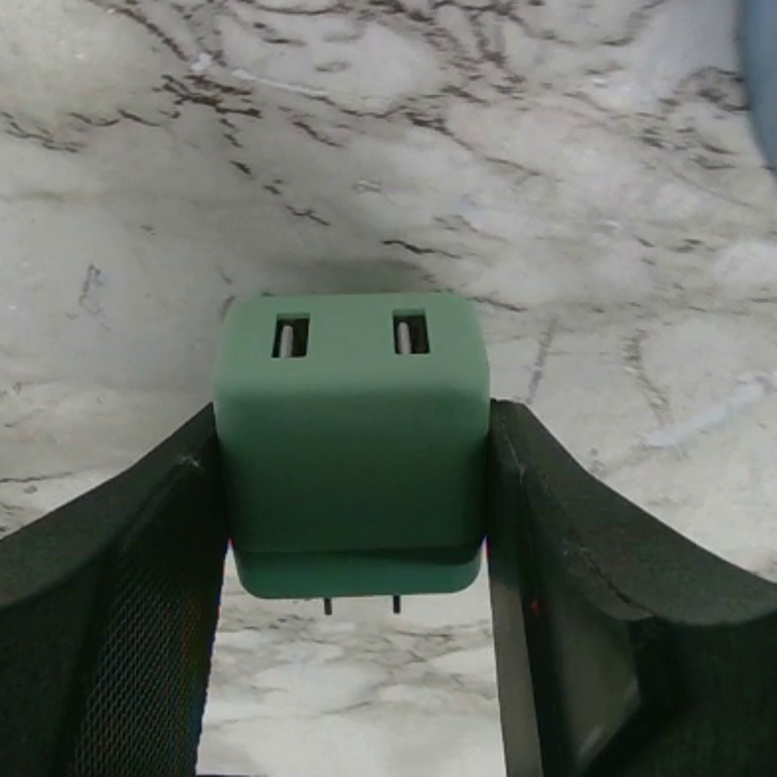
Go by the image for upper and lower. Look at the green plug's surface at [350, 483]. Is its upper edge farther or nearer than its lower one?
nearer
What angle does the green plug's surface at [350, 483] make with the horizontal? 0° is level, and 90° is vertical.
8°
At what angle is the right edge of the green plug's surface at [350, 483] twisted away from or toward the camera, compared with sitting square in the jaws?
0°
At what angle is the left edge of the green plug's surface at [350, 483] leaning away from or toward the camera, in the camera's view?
3° away from the camera
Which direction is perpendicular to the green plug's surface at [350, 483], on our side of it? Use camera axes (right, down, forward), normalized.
[-0.01, 0.51, -0.86]
